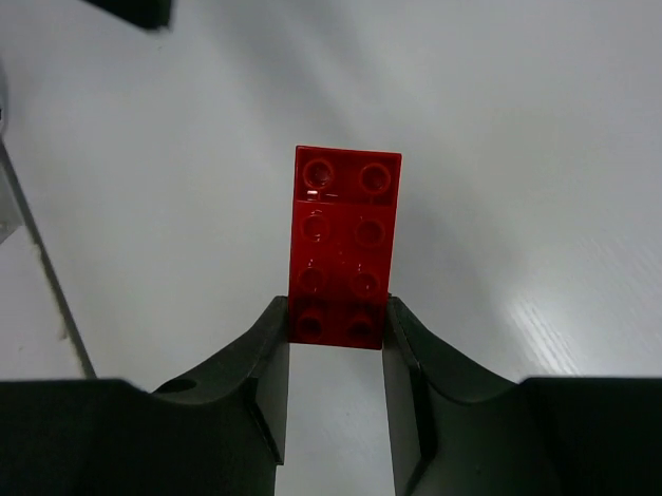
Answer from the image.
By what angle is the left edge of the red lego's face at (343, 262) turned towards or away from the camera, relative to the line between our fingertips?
3° away
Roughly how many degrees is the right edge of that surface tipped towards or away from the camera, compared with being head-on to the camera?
2° towards
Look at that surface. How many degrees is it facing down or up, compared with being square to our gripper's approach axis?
40° up
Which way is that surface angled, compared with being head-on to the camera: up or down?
down
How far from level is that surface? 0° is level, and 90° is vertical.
21°
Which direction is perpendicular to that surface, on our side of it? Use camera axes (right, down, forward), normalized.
[-0.07, 0.16, -0.99]
